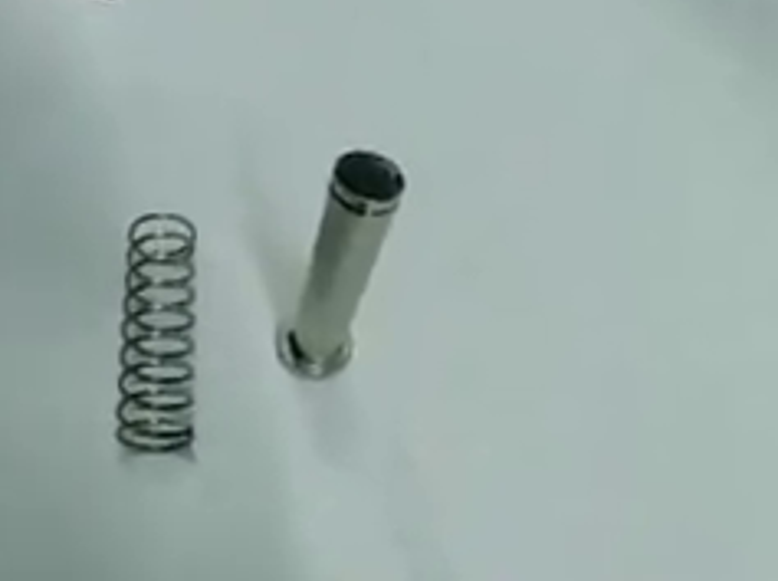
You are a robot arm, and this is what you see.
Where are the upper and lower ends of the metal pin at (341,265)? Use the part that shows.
(375,152) and (305,377)
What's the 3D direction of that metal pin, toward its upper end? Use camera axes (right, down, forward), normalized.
x=0.23, y=-0.52, z=-0.83
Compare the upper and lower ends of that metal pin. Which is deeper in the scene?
lower
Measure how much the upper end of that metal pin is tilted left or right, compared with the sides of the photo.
17 deg right
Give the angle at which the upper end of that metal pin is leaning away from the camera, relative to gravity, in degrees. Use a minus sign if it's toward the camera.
-2
